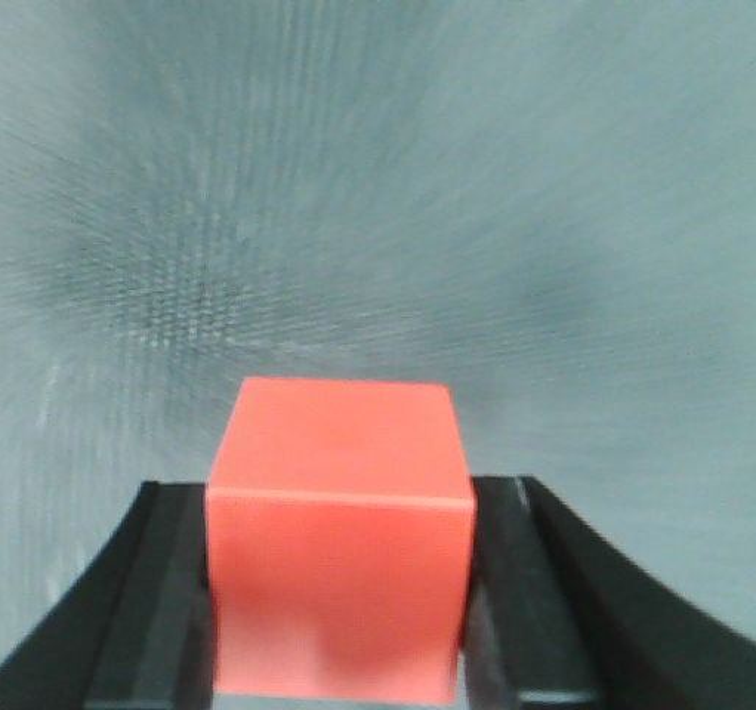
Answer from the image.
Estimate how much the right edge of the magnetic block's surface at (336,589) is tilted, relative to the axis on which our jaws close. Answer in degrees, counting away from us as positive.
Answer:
0
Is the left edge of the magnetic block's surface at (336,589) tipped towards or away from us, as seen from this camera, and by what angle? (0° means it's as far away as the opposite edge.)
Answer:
2° towards.
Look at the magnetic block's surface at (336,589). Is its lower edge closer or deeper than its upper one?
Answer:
Deeper.
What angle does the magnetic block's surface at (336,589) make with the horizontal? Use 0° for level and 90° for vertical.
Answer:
5°.
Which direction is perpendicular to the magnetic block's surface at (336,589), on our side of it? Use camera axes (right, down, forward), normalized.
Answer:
(0.08, 0.37, -0.93)
